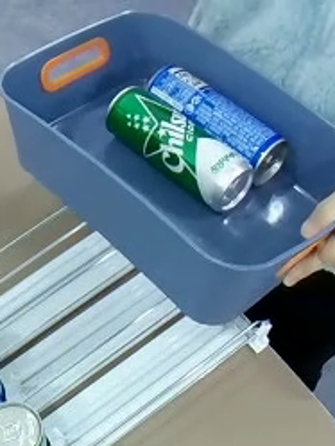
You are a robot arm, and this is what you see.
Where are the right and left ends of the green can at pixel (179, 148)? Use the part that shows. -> (246, 195) and (110, 104)
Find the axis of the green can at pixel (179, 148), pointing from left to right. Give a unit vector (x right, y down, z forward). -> x=0.74, y=0.56, z=-0.37
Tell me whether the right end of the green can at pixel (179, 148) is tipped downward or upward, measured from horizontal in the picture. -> Down
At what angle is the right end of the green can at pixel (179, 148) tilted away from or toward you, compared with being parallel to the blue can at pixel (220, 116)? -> Toward by 1°
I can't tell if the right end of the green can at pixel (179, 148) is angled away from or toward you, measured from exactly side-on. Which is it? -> Toward
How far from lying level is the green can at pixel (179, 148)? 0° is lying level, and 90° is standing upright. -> 3°
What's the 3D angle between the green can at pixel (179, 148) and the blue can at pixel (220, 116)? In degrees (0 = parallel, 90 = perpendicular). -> 2°
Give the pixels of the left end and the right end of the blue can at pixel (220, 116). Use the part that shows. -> (154, 73) and (284, 162)
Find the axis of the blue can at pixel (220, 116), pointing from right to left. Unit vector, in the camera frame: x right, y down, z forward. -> x=-0.73, y=-0.59, z=0.36
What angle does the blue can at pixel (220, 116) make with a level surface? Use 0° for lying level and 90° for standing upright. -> 1°
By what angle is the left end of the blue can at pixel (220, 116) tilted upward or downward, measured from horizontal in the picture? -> Up by 34°
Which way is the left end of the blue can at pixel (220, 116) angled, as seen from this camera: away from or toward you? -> Away
